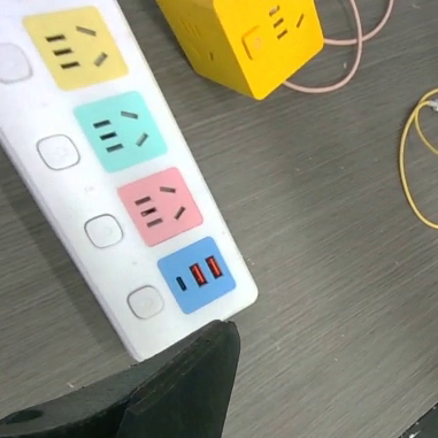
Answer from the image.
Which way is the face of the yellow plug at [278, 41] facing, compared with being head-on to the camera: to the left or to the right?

to the right

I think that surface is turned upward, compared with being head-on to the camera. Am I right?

no

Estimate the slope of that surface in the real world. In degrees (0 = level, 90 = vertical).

34 degrees

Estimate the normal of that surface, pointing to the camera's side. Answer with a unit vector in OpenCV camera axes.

[0.58, 0.37, -0.72]

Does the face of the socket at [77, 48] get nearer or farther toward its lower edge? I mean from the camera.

nearer

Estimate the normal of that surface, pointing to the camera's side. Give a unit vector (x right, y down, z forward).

[0.28, -0.07, -0.96]

